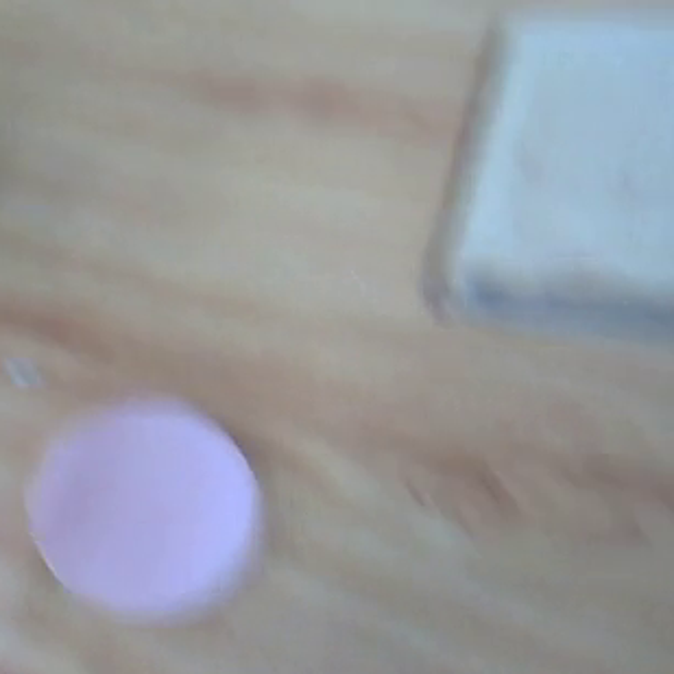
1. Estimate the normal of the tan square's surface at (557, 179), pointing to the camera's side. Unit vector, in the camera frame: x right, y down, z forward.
x=0.12, y=-0.19, z=-0.97
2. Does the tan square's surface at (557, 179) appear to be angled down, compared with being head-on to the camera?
No
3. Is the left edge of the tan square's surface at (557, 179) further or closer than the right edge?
Closer
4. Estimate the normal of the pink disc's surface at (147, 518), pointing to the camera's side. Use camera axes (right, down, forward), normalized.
x=0.13, y=-0.19, z=-0.97
